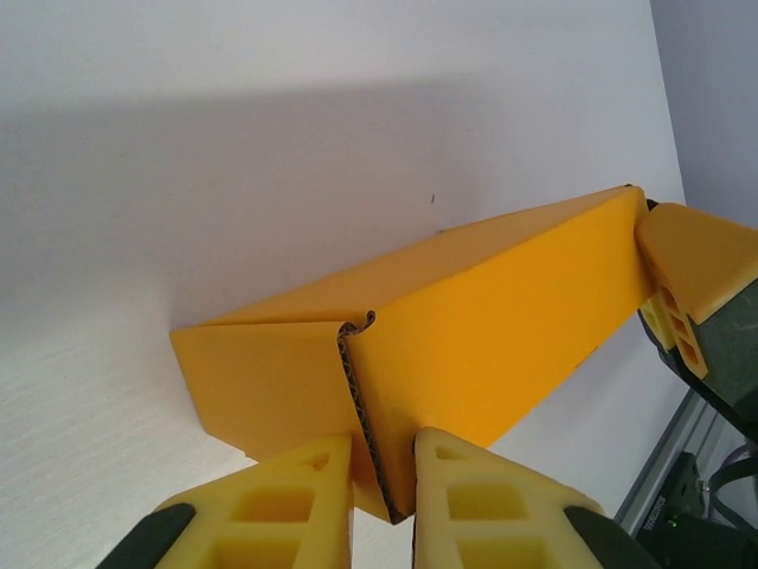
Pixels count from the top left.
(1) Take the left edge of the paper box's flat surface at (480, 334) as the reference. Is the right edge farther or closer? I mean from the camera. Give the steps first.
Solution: Normal (right, down, forward): (0.67, -0.05, -0.74)
Result: Farther
